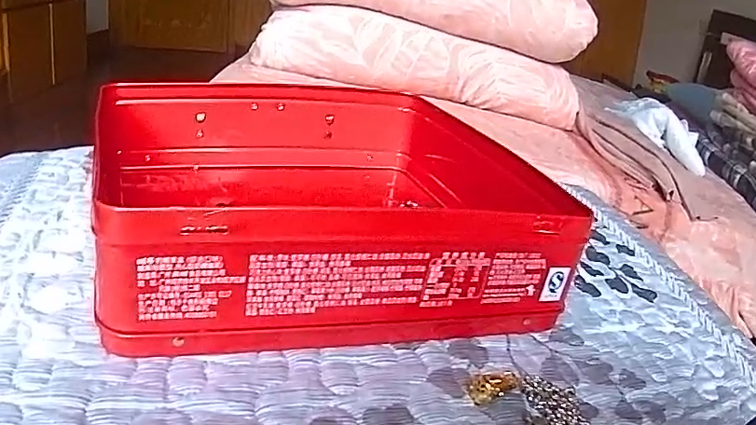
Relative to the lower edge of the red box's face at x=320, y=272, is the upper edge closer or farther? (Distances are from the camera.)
closer
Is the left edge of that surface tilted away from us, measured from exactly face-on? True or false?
false
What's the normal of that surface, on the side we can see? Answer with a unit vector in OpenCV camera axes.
x=0.39, y=0.42, z=-0.82
